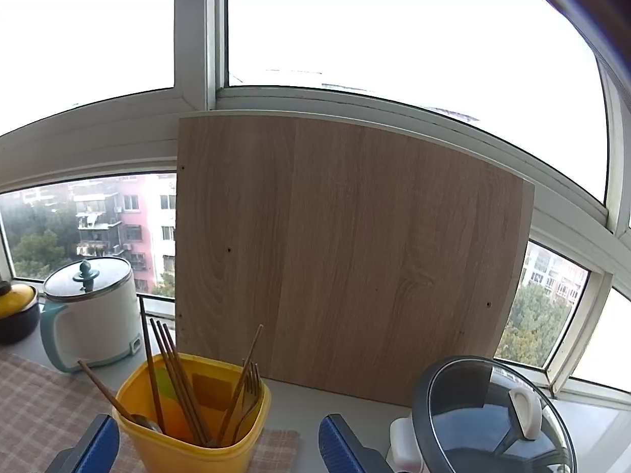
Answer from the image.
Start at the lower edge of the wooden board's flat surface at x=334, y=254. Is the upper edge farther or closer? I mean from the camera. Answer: Closer
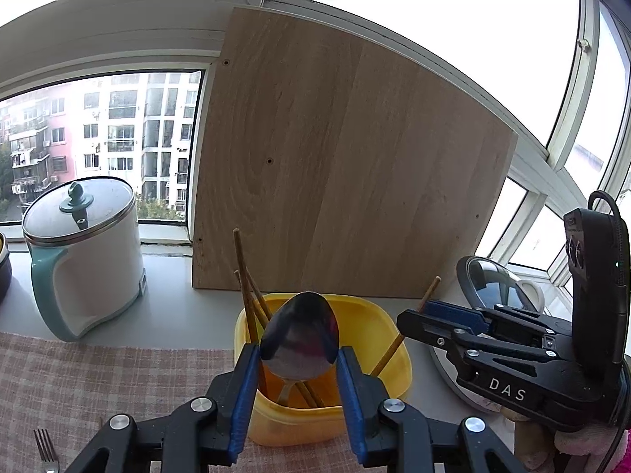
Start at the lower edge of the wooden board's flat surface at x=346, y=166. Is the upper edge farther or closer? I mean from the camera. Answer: Closer
